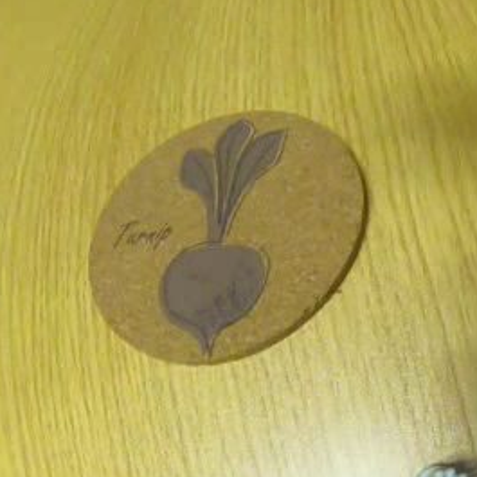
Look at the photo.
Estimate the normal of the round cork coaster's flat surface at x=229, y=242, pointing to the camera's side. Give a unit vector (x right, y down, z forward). [-0.37, -0.39, -0.84]
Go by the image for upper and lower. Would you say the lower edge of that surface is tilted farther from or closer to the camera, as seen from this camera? closer
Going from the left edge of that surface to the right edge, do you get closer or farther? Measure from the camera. closer
